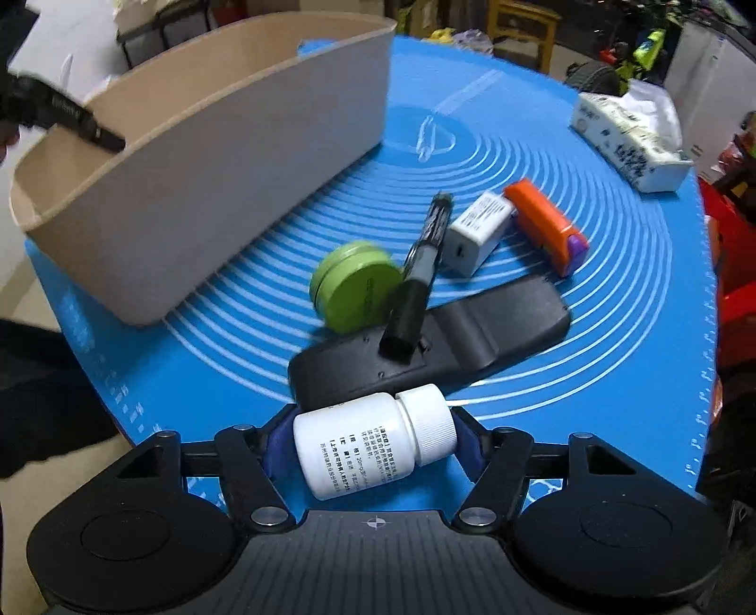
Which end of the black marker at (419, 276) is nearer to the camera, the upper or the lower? the lower end
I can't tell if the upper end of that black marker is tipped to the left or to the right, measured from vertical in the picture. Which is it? to the right
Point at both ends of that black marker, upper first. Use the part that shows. (445, 192) and (391, 359)
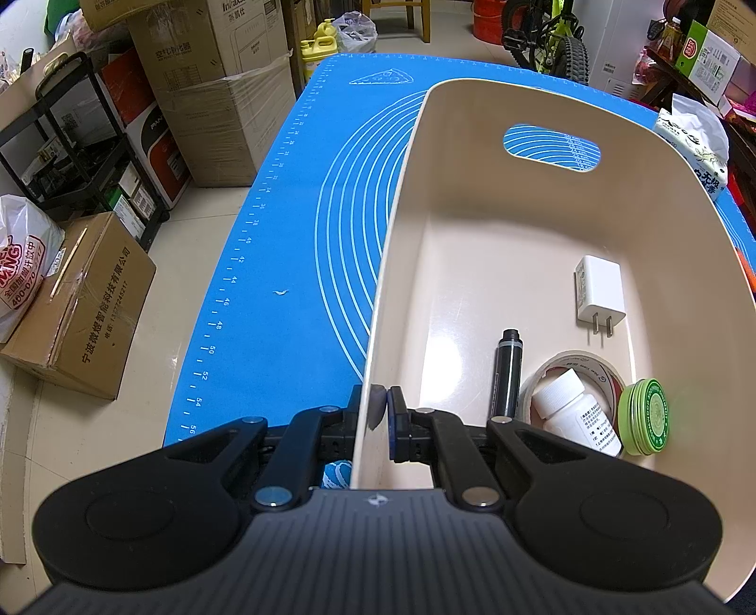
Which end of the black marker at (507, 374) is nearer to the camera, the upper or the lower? the lower end
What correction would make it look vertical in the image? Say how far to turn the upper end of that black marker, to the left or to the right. turn it to the left by 7 degrees
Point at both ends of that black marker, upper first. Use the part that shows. (512, 328) and (501, 419)
